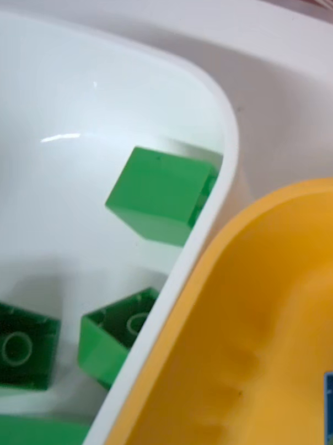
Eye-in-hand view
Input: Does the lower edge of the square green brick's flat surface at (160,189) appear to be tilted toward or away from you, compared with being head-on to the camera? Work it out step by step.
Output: Normal (right, down, forward): [-0.44, -0.43, -0.79]
Result: Toward me.
